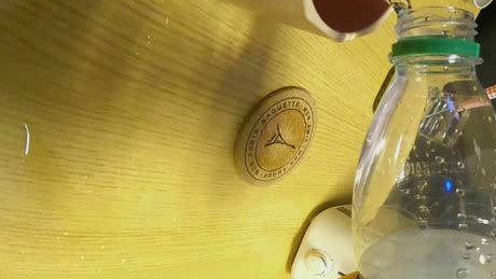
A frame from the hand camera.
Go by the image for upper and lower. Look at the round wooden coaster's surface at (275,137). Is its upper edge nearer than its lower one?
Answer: Yes.
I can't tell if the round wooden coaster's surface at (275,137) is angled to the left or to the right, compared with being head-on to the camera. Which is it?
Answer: Right.
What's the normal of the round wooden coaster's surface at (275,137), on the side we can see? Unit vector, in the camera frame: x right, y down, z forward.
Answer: [0.65, 0.33, -0.68]
